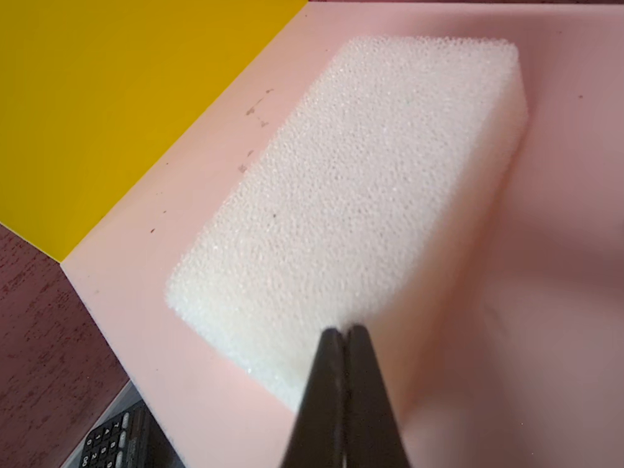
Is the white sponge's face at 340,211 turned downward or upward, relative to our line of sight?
upward
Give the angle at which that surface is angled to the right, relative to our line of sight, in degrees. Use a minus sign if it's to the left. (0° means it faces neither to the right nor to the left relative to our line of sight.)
-25
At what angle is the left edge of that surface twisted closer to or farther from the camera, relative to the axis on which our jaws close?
22 degrees farther from the camera
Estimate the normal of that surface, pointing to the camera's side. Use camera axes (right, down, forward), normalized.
(-0.42, -0.47, -0.78)
